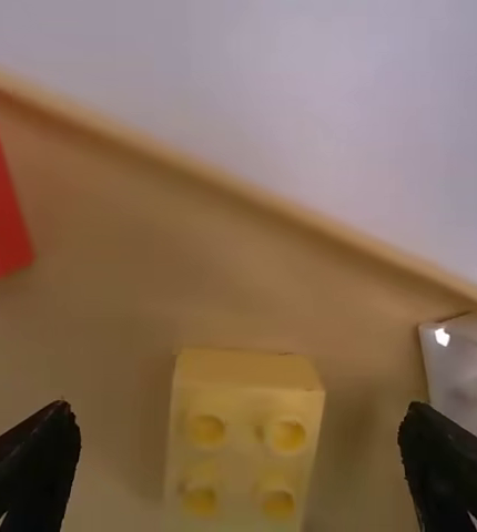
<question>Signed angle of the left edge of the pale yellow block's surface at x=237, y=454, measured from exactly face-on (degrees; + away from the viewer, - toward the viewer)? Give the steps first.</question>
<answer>Normal (right, down, forward): [0.01, 0.16, -0.99]
Result: -1</answer>
